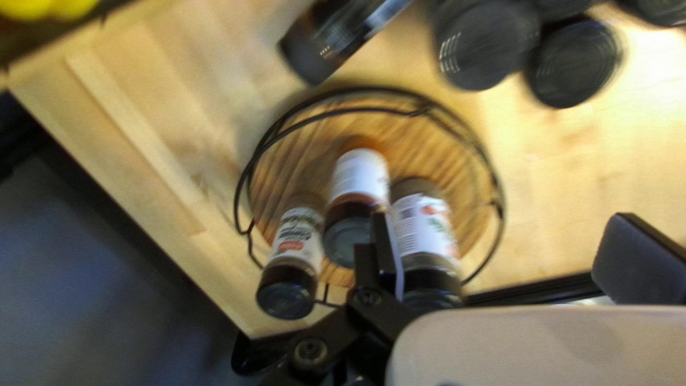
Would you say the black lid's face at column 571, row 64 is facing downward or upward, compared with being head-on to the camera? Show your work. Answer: Normal (right, down, forward): (-0.04, 0.61, -0.79)
Result: down
